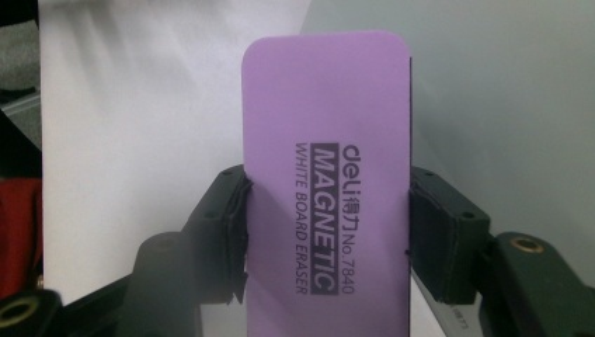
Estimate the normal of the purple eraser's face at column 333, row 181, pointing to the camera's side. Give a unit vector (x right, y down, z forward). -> (-0.10, 0.05, -0.99)
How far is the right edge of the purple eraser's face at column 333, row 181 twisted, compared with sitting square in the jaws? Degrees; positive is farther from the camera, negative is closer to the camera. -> -6
